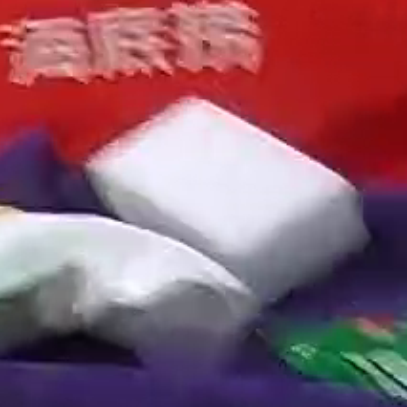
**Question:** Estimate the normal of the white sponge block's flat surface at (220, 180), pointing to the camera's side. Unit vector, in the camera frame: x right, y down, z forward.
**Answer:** [-0.30, -0.67, -0.68]

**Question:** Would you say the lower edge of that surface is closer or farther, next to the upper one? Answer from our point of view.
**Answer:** Closer.

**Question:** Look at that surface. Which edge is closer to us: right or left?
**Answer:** The right edge.

